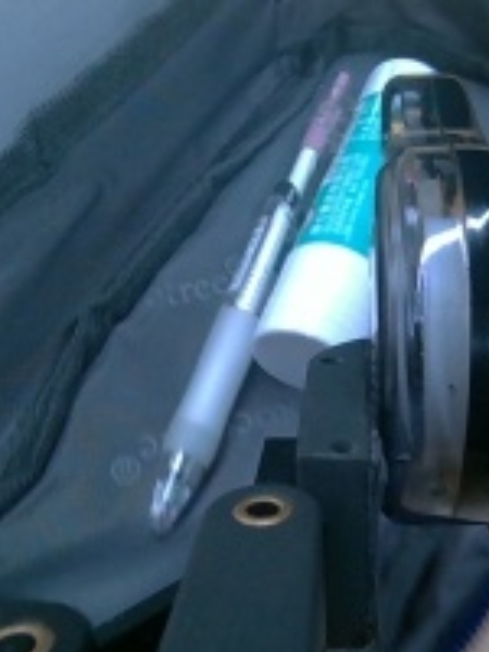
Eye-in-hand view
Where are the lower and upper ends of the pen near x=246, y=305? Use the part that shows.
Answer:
x=153, y=531 and x=342, y=72
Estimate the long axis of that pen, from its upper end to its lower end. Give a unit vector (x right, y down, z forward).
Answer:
x=-0.32, y=0.79, z=-0.53
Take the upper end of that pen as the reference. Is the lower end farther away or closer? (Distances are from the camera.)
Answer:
closer
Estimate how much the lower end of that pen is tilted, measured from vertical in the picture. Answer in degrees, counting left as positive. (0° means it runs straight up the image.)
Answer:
22
